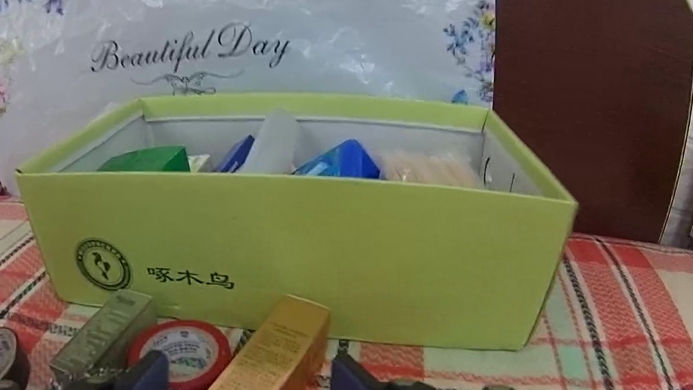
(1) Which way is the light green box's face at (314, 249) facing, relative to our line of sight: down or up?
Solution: down
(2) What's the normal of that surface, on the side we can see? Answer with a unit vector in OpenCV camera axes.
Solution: x=-0.05, y=0.44, z=-0.89
